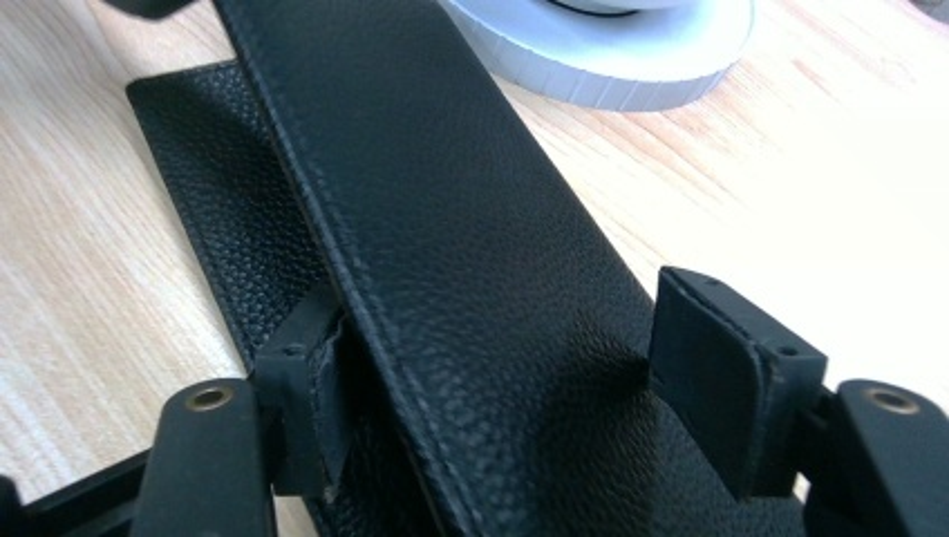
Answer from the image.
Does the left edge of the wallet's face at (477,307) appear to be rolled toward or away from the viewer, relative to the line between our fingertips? toward
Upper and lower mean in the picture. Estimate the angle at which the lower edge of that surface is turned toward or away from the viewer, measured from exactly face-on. 31° toward
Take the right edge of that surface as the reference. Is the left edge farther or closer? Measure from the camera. closer
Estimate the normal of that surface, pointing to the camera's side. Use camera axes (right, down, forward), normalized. (0.45, -0.52, -0.73)
